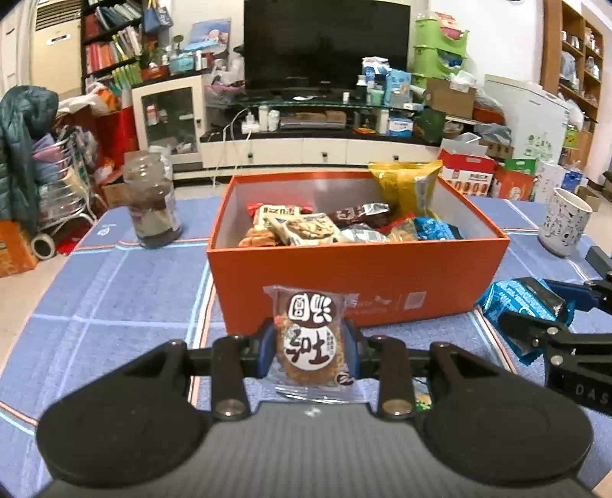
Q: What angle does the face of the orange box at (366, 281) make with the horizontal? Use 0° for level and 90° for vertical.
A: 89°.
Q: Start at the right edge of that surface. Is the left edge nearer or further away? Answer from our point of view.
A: Nearer.
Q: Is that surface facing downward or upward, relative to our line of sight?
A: Down.
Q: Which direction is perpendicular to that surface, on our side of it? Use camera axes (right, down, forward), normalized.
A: x=0.09, y=0.58, z=-0.81
